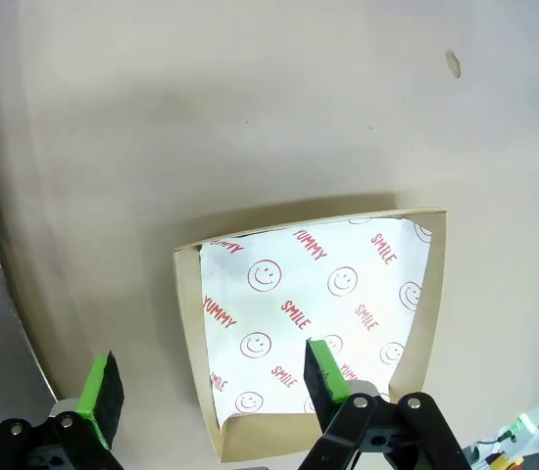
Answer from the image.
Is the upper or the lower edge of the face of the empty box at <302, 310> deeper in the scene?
Lower.
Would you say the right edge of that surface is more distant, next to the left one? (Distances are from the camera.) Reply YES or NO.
YES
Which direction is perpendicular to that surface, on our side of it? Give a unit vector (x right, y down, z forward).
(0.18, 0.28, -0.94)
